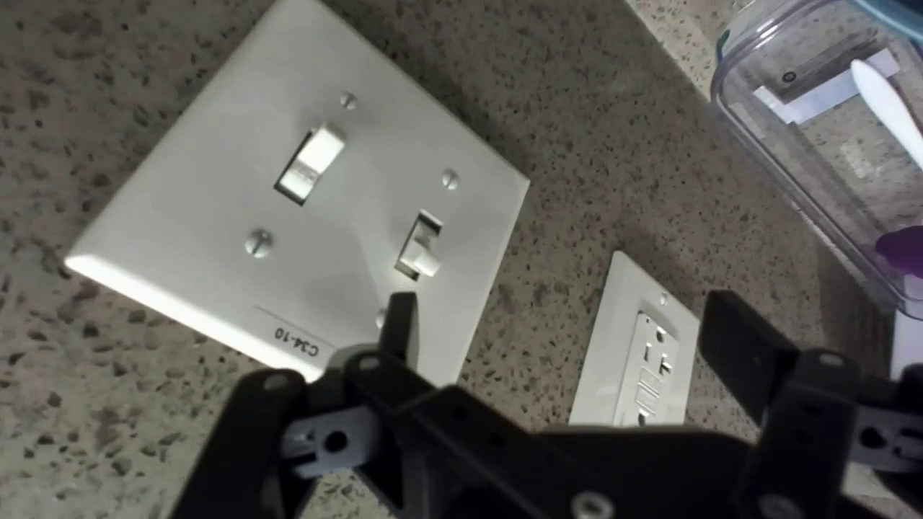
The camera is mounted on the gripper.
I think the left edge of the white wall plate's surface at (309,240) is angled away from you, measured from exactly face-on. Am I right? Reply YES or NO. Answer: NO
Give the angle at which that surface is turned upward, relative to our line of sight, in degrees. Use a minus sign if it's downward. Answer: 14
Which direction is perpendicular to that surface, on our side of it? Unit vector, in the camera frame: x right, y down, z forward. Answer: [0.59, -0.20, -0.78]
